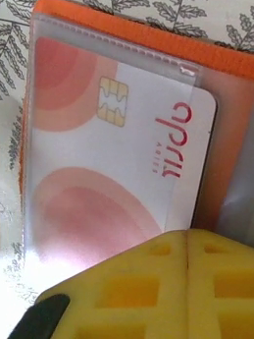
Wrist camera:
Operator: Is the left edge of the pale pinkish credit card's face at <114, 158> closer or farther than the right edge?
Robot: Farther
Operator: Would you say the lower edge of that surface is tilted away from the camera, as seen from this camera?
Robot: Yes
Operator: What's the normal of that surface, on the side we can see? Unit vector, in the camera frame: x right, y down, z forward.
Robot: x=-0.59, y=0.36, z=-0.72
